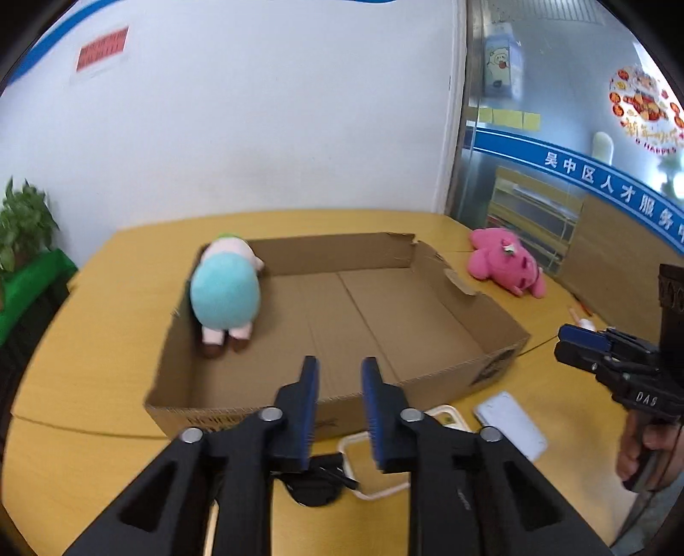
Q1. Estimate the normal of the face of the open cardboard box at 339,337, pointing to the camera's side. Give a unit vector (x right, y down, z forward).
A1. (0.11, -0.86, -0.50)

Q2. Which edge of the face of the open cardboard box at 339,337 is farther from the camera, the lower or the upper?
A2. upper

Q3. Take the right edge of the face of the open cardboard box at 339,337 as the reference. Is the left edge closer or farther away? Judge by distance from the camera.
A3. closer

